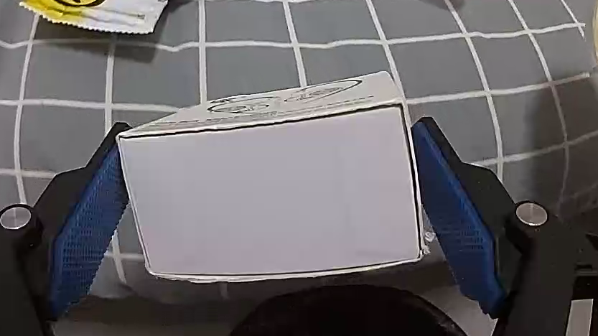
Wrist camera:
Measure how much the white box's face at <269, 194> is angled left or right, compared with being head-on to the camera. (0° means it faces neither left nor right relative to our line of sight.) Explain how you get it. Normal (right, down, forward): [-0.07, 0.14, -0.99]
Result: left by 8 deg
